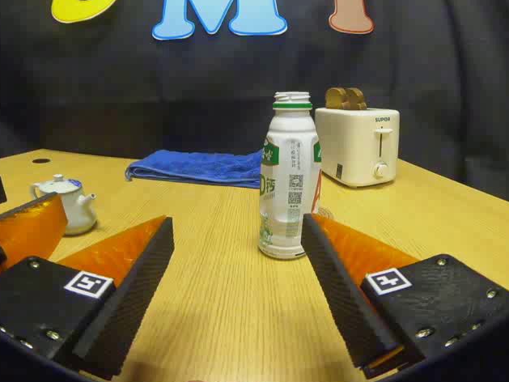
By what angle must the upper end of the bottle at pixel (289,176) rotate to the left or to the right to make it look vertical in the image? turn it 8 degrees left
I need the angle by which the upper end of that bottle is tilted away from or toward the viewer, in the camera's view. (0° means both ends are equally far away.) 20 degrees toward
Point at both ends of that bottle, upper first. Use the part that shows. (297,92) and (274,259)
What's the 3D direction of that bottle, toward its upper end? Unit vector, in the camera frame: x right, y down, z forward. [0.08, -0.93, -0.36]
